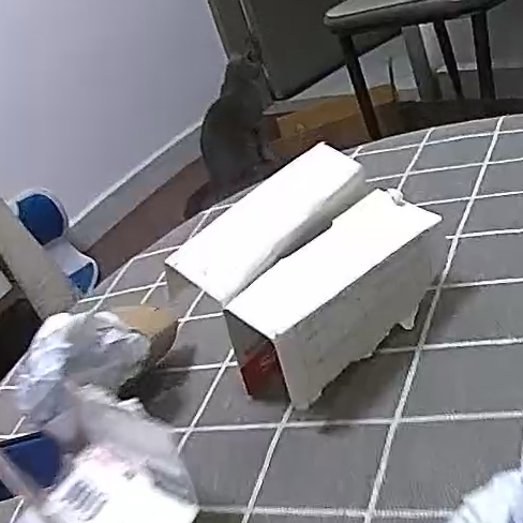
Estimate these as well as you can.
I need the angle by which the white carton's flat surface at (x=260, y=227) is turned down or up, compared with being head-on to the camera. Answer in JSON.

{"direction": "up", "degrees": 43}

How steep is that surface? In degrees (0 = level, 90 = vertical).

30 deg

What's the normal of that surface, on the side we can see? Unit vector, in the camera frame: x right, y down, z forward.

[-0.04, -0.65, -0.76]

